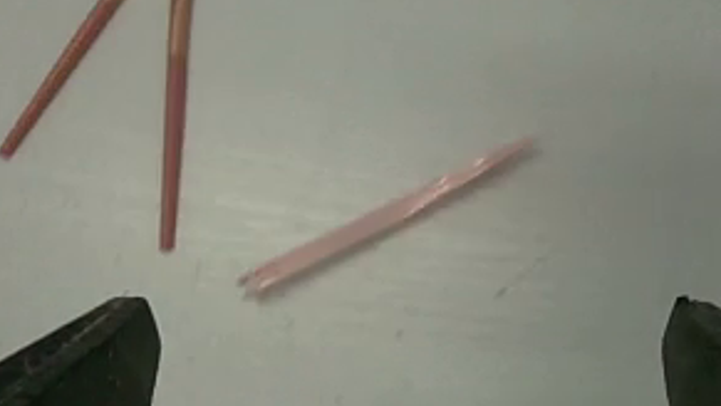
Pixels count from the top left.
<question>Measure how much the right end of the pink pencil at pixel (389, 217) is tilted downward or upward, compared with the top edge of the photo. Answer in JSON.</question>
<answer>{"direction": "up", "degrees": 27}</answer>
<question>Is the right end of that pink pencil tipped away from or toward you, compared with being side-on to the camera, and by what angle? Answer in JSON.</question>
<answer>{"direction": "toward", "degrees": 2}</answer>
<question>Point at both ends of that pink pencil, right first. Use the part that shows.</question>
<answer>(533, 144) and (243, 291)</answer>
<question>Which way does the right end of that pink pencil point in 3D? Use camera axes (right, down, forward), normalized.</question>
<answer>x=0.89, y=-0.45, z=-0.05</answer>
